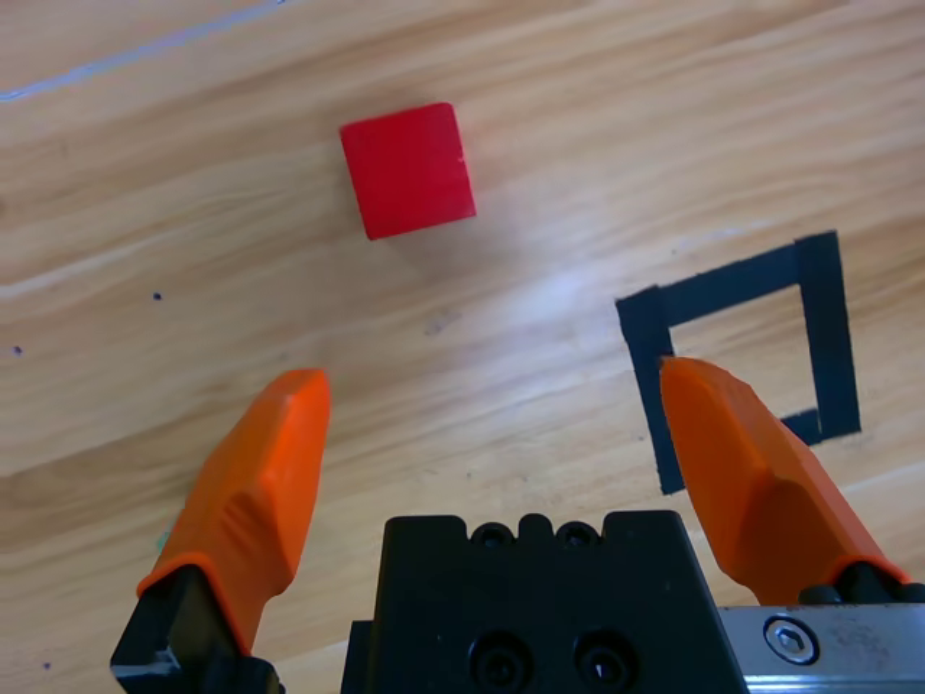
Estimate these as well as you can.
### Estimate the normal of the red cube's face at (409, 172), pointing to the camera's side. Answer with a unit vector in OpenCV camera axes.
x=0.04, y=0.25, z=-0.97

